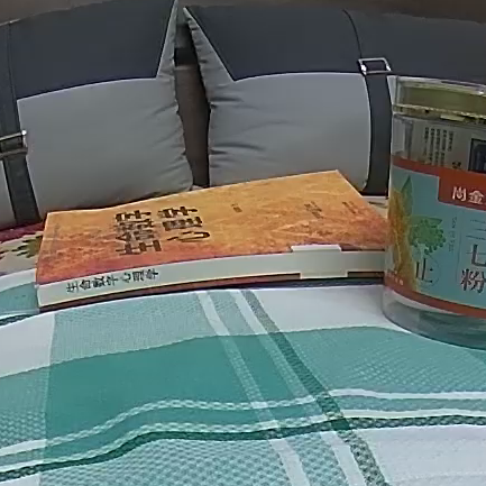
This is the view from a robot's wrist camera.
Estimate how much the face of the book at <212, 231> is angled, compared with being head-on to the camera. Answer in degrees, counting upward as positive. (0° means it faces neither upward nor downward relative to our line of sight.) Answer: 69
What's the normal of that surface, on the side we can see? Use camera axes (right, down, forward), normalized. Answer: (-0.03, -0.93, -0.37)
